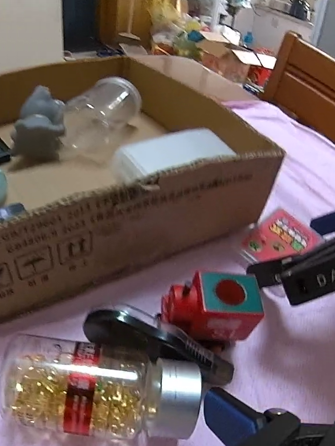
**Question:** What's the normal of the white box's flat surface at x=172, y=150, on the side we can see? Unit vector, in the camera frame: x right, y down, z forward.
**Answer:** [0.17, -0.67, -0.73]

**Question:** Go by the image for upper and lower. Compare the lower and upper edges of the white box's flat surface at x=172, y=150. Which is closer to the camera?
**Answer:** Lower.

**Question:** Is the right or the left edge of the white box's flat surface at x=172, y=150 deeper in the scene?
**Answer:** Right.

